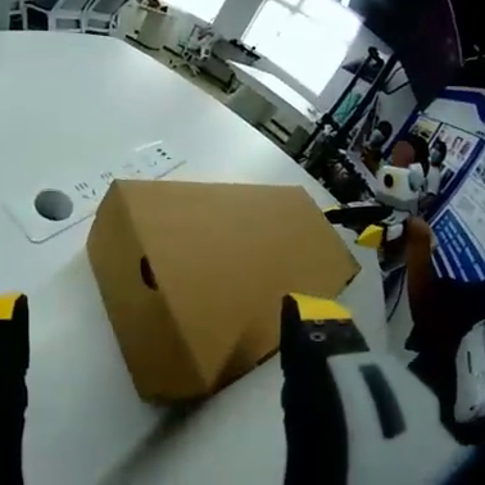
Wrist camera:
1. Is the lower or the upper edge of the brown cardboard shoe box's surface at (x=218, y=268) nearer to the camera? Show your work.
Normal (right, down, forward): (0.58, -0.56, -0.60)
Result: Lower
